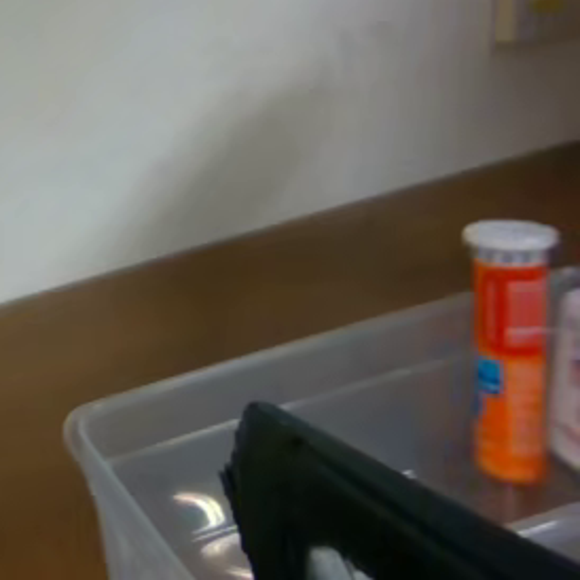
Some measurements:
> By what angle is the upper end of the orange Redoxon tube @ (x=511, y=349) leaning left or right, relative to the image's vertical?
1 deg right
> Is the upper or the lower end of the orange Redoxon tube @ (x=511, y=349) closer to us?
upper
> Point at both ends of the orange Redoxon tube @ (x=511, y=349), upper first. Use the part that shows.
(x=513, y=221) and (x=509, y=482)
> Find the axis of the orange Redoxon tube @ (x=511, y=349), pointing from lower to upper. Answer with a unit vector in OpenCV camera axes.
x=-0.01, y=-0.93, z=-0.36
